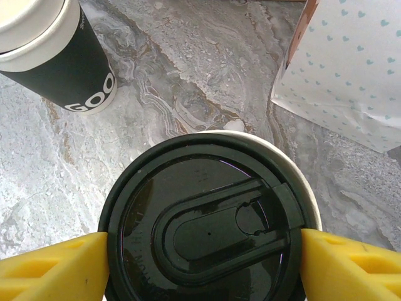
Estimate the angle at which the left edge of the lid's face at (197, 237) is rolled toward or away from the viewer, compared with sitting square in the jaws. 5 deg away from the viewer
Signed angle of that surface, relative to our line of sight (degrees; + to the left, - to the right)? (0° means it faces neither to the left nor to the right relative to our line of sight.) 6
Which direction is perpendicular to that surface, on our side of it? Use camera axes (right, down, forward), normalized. (-0.10, -0.40, -0.91)
